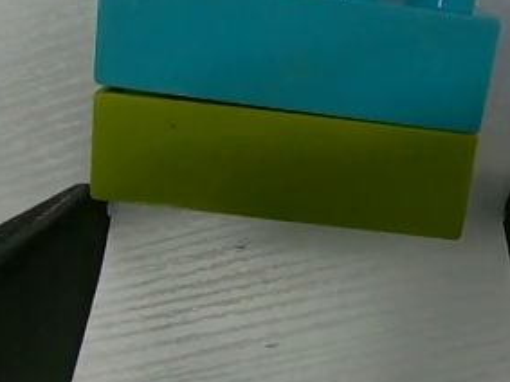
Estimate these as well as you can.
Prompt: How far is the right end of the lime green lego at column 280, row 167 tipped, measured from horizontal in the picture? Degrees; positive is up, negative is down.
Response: -7

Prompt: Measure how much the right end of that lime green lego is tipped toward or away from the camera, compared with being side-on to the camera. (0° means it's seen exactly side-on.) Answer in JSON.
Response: {"direction": "toward", "degrees": 1}

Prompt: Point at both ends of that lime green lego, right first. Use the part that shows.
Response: column 471, row 191 and column 88, row 143

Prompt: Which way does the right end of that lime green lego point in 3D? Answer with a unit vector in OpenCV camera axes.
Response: (0.99, 0.13, -0.05)

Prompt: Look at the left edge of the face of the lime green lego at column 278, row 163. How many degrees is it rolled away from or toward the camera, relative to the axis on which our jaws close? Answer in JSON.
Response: {"direction": "away", "degrees": 1}

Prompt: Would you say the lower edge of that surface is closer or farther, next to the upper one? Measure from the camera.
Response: Farther

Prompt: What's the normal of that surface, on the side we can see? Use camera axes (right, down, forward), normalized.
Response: (-0.10, 0.37, -0.92)

